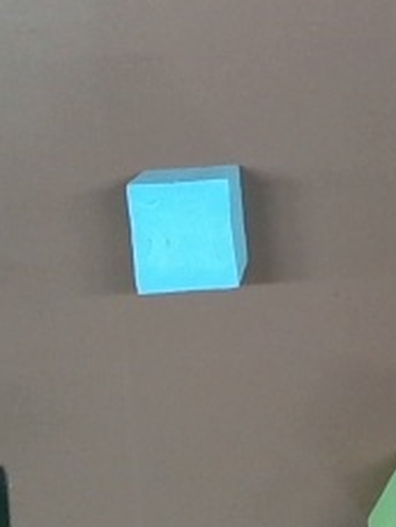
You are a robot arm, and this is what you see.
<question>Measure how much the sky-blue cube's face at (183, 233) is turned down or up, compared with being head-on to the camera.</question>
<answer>11° down</answer>
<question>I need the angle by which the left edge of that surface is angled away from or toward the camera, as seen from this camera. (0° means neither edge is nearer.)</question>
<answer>8° away from the camera</answer>
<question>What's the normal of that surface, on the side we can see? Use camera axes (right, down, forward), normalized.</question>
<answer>x=-0.12, y=0.22, z=-0.97</answer>
